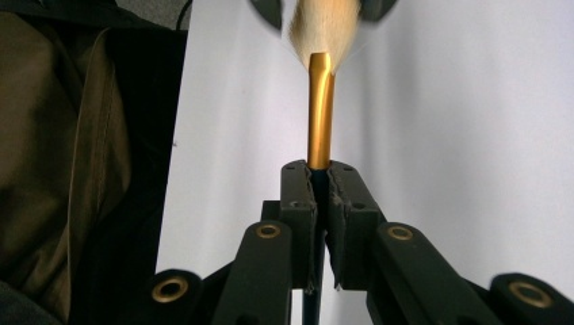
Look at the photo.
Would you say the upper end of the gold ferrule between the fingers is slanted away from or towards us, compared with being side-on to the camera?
Towards
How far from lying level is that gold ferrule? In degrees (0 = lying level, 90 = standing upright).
36°
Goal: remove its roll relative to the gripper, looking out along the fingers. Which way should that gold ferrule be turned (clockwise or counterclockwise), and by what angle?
0°
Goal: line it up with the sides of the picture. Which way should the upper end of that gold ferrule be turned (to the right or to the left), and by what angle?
Turn it 2° left
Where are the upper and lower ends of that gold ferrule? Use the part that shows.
[323, 53] and [318, 168]
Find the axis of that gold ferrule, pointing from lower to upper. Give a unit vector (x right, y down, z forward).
x=0.00, y=-0.94, z=-0.33
